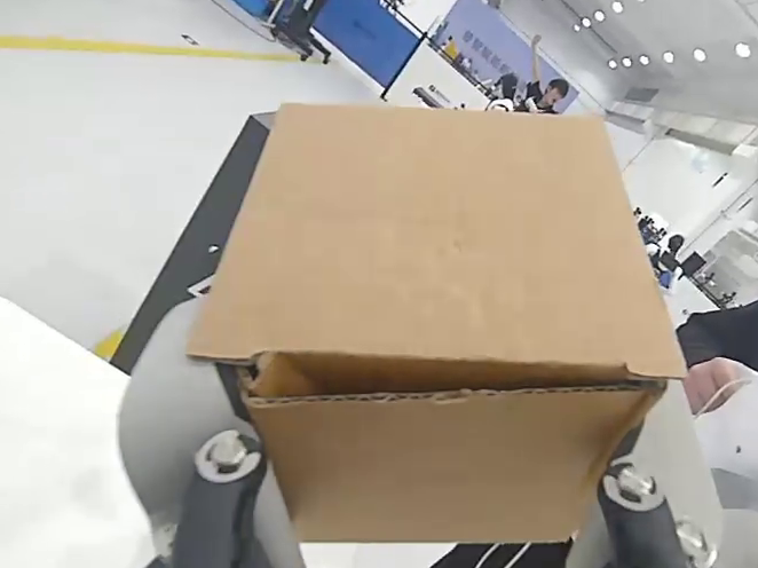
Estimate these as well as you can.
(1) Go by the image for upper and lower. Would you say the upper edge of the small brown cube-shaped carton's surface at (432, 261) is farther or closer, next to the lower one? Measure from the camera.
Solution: farther
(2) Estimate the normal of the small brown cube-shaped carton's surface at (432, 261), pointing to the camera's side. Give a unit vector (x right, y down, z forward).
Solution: (-0.01, -0.66, -0.75)
